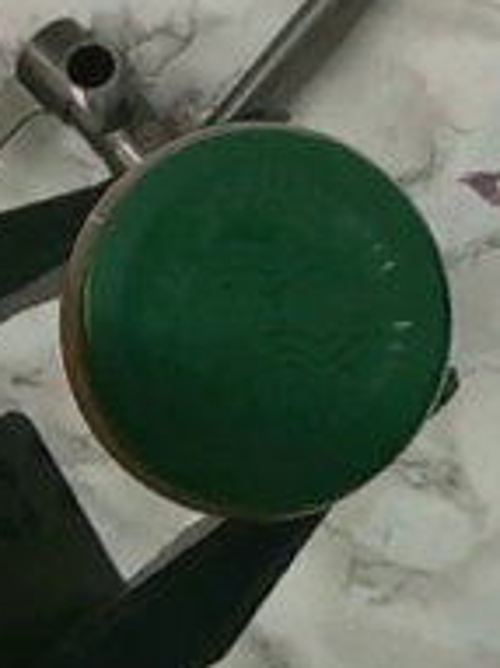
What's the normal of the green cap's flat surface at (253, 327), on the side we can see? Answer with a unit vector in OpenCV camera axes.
[0.05, 0.08, -0.99]
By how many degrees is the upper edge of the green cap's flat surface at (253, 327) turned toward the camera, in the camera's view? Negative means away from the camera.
5
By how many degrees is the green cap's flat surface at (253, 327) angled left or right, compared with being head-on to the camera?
3 degrees right
